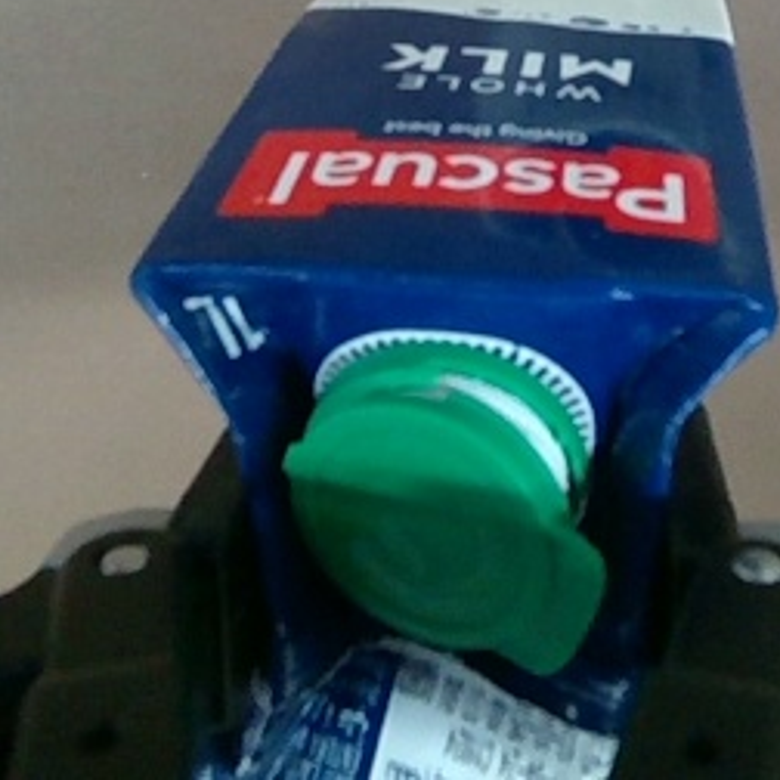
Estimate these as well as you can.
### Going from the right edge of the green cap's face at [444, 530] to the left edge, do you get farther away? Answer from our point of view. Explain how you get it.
Normal (right, down, forward): x=-0.31, y=0.58, z=-0.75
Result: Yep

